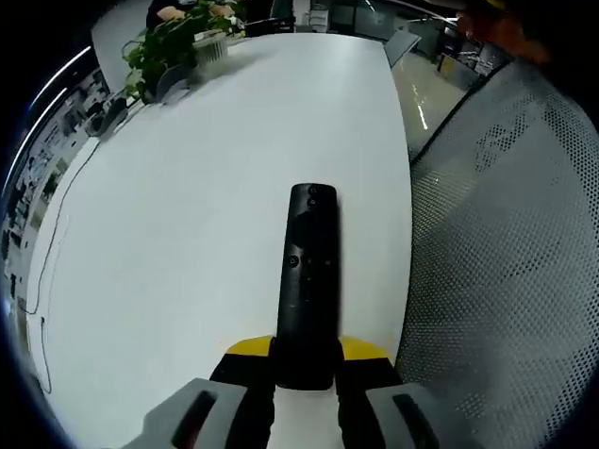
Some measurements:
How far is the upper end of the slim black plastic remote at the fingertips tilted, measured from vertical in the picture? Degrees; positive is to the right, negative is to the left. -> 3
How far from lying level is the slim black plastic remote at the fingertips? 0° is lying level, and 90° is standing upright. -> 1 degree
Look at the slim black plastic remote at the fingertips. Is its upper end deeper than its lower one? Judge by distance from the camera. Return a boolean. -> true
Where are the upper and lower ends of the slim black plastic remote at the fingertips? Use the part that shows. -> (314, 183) and (303, 390)
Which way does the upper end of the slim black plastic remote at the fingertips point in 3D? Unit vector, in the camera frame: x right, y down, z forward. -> (0.07, -0.89, 0.45)
